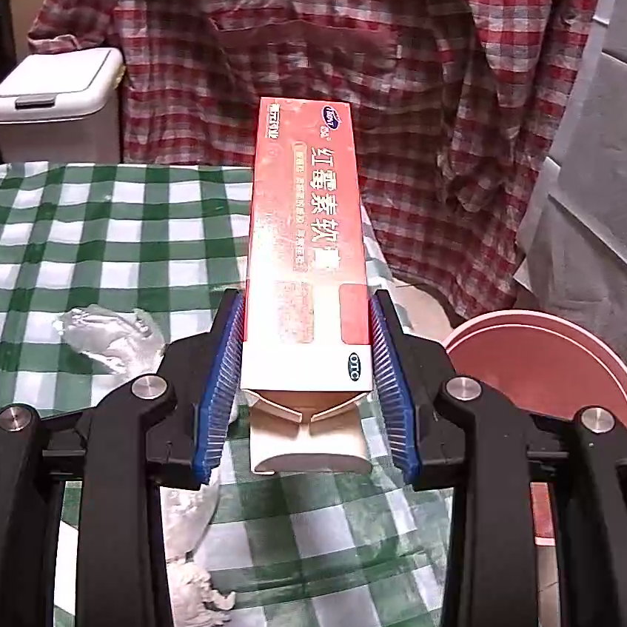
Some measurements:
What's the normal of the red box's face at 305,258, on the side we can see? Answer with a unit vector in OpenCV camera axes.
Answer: [0.11, -0.35, -0.93]
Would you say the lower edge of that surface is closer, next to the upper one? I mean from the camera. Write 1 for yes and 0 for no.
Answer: 1
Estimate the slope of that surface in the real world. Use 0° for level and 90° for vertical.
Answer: 18°.
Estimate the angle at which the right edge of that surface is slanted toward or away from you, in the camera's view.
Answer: Away from me by 6°.
